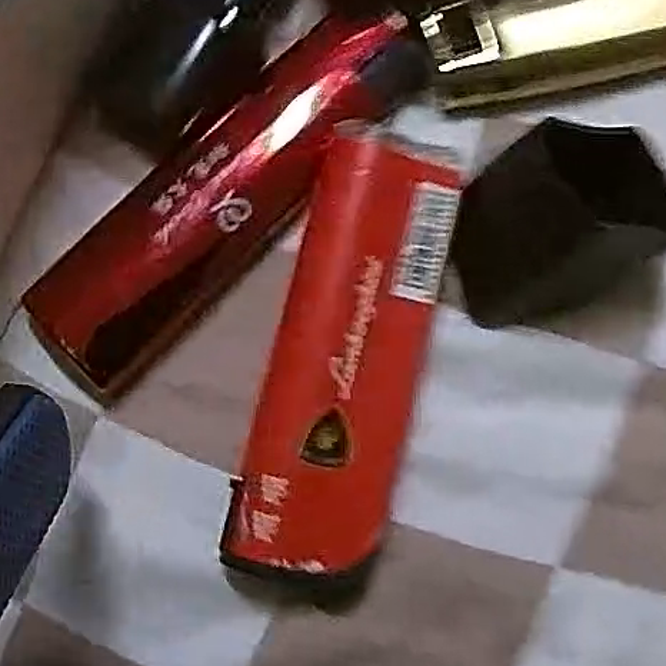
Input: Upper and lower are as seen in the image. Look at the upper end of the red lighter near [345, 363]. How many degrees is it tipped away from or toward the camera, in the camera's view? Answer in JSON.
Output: {"direction": "away", "degrees": 5}
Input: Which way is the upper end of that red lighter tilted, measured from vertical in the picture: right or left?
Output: right
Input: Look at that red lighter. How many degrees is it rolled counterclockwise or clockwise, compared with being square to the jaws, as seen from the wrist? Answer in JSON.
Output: {"direction": "clockwise", "degrees": 16}
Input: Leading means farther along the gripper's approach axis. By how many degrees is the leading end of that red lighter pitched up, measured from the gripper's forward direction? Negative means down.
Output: 55
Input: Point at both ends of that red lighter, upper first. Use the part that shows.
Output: [404, 136] and [288, 588]
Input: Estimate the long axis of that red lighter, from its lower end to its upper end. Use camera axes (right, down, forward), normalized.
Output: (0.26, -0.96, 0.10)
